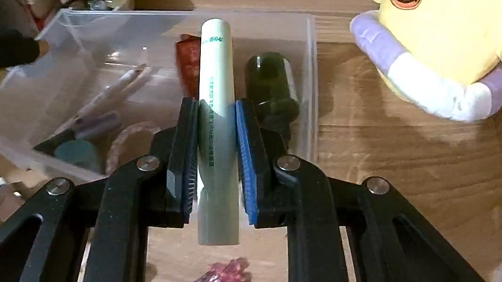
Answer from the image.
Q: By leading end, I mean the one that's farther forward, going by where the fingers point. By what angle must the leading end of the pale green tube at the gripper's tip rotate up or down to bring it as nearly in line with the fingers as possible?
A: turn it down by 38 degrees
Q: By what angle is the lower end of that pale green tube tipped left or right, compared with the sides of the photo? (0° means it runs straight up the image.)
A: 0 degrees
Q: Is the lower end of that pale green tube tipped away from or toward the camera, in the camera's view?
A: toward the camera
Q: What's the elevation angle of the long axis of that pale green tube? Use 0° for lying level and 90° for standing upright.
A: 12 degrees
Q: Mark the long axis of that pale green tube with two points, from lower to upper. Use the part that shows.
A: column 219, row 245 and column 217, row 19
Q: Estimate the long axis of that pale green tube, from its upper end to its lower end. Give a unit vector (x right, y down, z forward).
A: (0.06, 0.96, -0.28)
